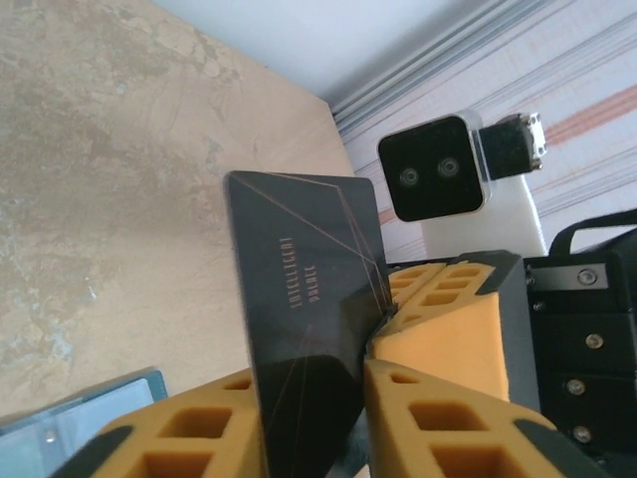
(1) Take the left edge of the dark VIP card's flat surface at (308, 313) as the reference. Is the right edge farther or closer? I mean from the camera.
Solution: farther
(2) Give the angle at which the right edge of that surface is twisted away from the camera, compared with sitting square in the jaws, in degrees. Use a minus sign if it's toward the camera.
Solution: 52
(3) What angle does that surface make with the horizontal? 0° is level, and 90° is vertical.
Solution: 17°
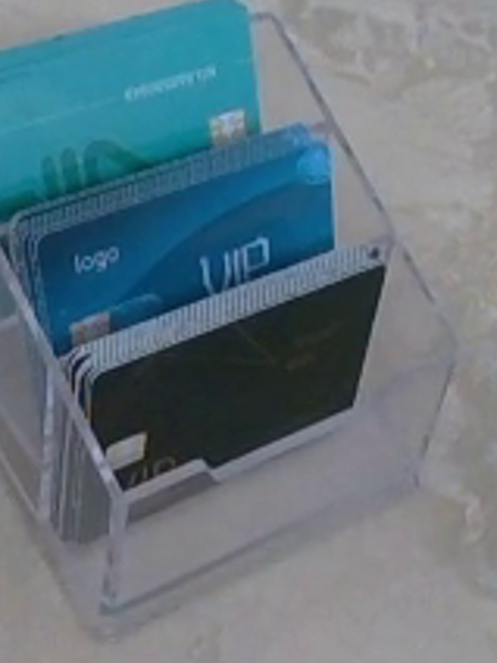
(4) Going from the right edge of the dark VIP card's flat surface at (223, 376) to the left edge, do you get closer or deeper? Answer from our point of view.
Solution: closer
